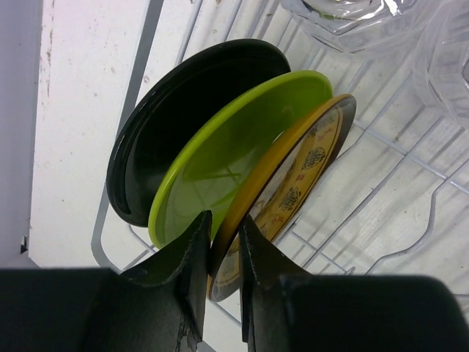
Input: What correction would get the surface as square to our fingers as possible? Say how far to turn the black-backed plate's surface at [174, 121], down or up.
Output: turn it up by 3°
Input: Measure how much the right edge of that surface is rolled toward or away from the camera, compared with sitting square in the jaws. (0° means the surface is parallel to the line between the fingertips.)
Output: away from the camera by 36°
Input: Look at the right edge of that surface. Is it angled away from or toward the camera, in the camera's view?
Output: away from the camera
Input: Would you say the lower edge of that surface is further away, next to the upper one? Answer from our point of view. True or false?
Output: true
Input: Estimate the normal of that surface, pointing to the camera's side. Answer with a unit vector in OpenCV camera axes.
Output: [0.58, 0.63, -0.52]
